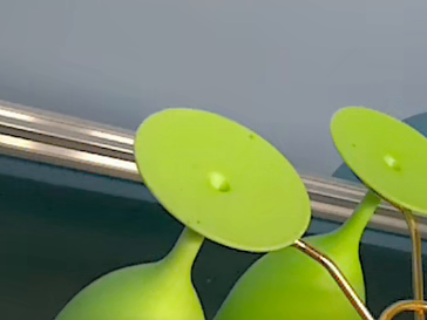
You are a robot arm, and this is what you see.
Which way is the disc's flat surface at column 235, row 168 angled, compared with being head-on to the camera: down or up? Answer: up
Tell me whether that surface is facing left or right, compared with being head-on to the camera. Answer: right
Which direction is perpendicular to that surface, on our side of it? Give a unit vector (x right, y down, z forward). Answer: [0.40, -0.74, -0.54]
